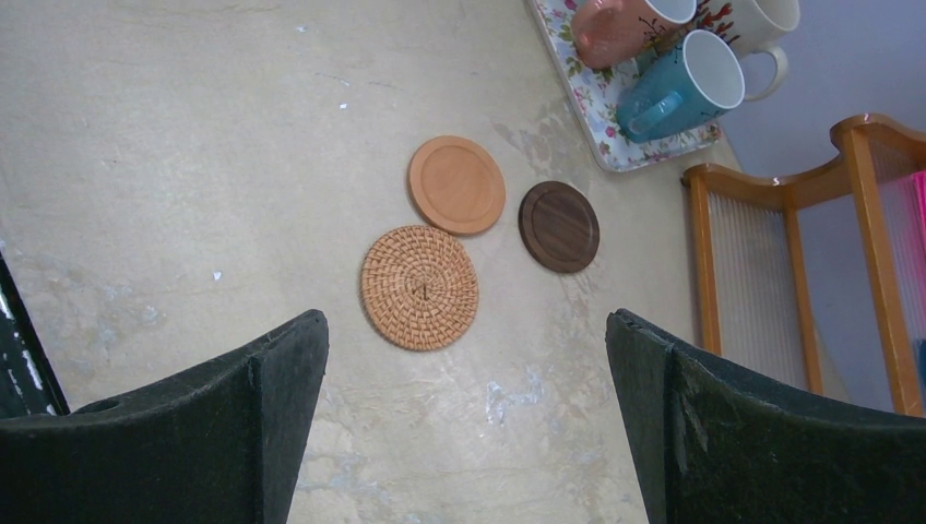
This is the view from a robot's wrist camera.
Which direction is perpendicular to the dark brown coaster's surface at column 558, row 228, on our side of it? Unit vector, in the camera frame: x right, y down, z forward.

[0.42, -0.23, -0.88]

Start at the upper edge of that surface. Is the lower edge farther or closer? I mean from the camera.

Closer.

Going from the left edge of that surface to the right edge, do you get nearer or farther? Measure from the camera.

Farther.

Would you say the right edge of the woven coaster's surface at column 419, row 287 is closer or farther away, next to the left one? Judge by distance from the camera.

Farther away.

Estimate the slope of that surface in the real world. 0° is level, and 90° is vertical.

0 deg.

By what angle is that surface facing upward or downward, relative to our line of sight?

11 deg upward.

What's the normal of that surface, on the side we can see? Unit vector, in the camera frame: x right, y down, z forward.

[0.42, -0.23, -0.88]

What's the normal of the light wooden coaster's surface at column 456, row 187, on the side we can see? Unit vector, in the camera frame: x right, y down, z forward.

[0.41, -0.24, -0.88]

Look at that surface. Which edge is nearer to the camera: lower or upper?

The lower edge.

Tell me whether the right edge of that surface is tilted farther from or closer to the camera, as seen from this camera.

Farther from the camera.

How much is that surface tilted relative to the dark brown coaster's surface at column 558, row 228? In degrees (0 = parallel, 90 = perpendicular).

0 deg.

